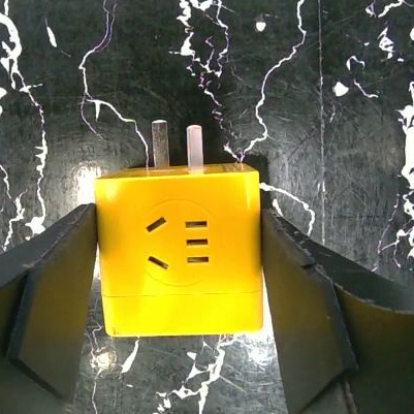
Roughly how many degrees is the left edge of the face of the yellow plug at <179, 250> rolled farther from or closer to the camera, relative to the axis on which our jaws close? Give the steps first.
Normal (right, down, forward): [-0.02, 0.18, -0.98]
Line between the fingertips: [1.00, 0.01, 0.06]
Result: 4° farther
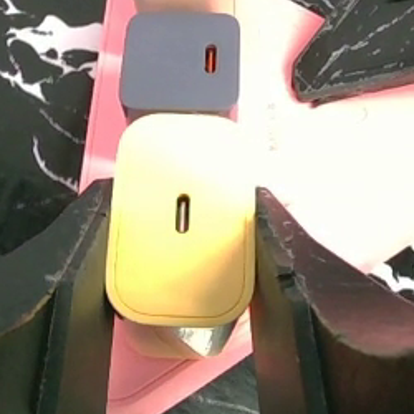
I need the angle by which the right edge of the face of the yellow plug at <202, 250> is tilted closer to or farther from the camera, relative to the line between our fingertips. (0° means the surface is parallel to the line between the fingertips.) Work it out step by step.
Normal (right, down, forward): [-0.01, -0.28, -0.96]
Line between the fingertips: [1.00, 0.01, 0.03]
Result: 2° closer
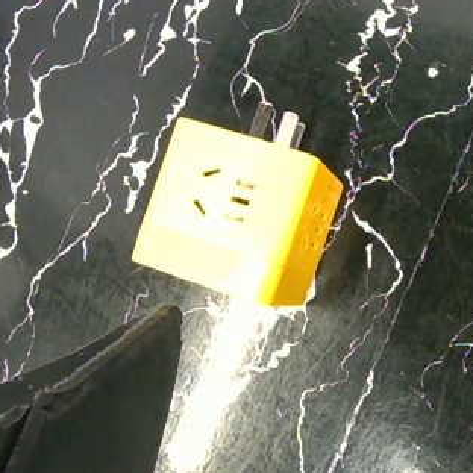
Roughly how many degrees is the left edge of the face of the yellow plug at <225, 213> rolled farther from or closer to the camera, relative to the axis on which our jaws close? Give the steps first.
Normal (right, down, forward): [-0.33, -0.11, -0.94]
Line between the fingertips: [0.98, -0.01, -0.20]
Result: 8° farther
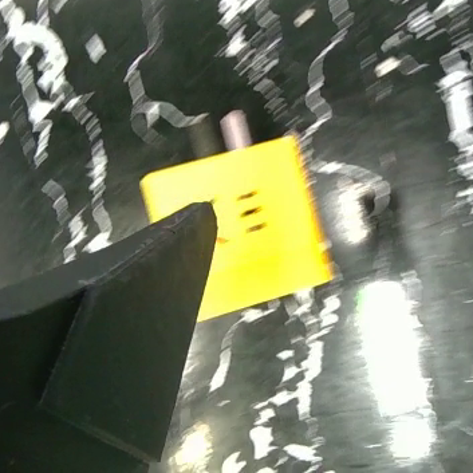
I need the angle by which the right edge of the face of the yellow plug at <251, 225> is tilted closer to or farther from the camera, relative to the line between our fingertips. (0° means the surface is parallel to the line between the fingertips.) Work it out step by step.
Normal (right, down, forward): [-0.10, 0.08, -0.99]
Line between the fingertips: [0.97, 0.03, -0.23]
Result: 8° farther
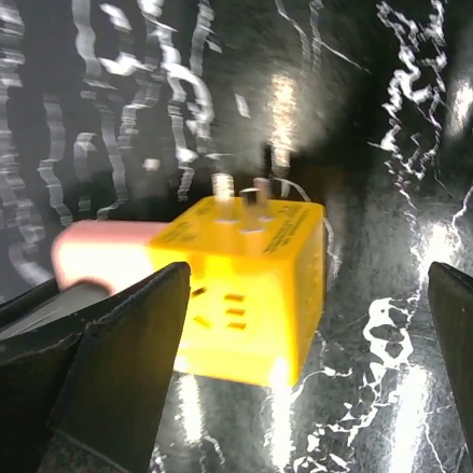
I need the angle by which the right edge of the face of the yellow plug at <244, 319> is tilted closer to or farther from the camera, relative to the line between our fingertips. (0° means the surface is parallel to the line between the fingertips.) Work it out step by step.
Normal (right, down, forward): [-0.41, 0.43, -0.80]
Line between the fingertips: [0.98, 0.00, -0.18]
Result: 15° closer
